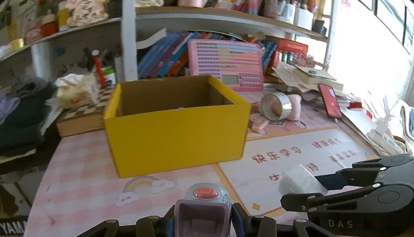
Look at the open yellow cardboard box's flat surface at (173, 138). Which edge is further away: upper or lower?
The lower edge.
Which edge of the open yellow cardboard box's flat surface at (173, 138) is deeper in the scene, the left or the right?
The right edge.
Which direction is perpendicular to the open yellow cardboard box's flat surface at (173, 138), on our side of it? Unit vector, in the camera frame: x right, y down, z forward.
(0.30, 0.44, -0.84)
